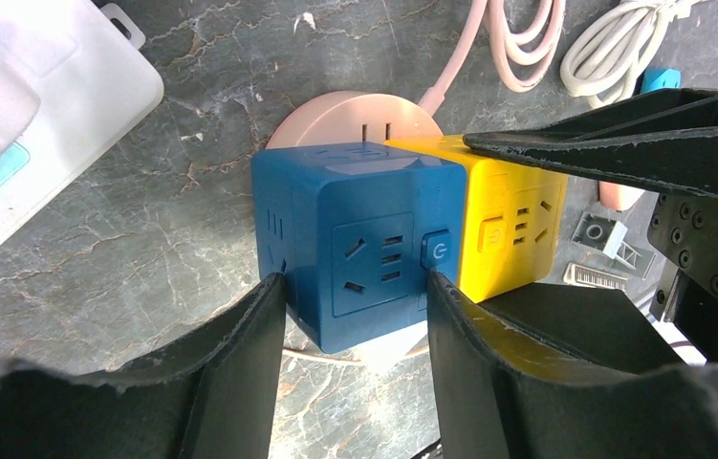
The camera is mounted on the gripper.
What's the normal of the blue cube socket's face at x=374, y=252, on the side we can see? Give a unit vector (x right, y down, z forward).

[0.52, 0.27, -0.81]

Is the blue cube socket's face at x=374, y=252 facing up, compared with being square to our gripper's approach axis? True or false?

true

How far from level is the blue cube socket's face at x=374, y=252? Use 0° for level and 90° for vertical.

4 degrees

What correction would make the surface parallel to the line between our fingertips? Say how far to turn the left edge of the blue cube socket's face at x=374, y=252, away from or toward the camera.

turn it away from the camera by 31 degrees

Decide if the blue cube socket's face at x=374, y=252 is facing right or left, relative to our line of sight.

right

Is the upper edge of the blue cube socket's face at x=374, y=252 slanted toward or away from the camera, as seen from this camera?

toward

